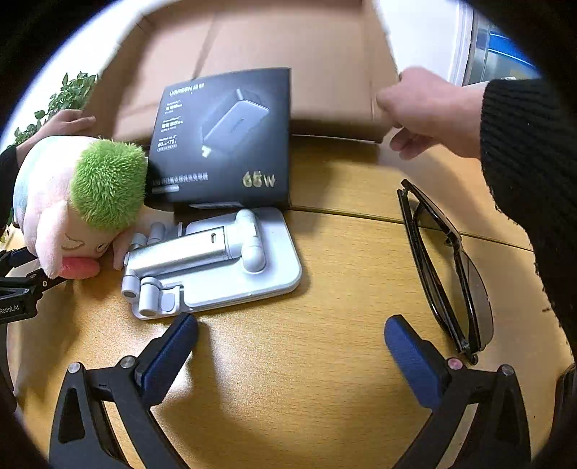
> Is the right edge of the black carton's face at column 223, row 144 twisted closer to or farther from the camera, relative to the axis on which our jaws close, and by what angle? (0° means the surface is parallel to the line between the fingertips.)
0°
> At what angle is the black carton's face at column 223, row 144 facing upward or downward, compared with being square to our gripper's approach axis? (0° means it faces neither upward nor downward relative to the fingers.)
7° upward
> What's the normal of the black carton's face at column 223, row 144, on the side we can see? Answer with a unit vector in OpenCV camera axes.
[-0.01, 0.07, -1.00]
